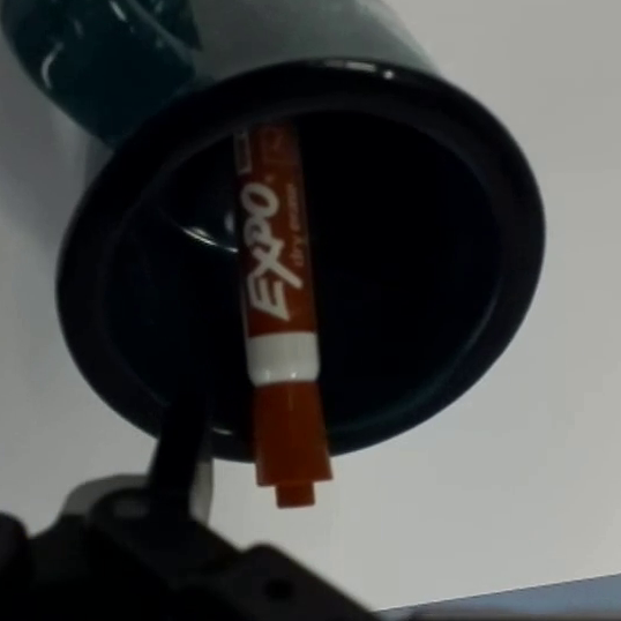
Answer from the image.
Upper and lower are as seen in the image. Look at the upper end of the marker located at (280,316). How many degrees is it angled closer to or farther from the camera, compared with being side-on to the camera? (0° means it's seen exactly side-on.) 7° farther.
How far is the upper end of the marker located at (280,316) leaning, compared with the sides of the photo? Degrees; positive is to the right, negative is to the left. -4
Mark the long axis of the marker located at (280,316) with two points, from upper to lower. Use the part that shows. (268,123) and (292,508)
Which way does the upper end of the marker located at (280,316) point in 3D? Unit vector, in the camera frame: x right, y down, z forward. (-0.07, -0.99, 0.11)
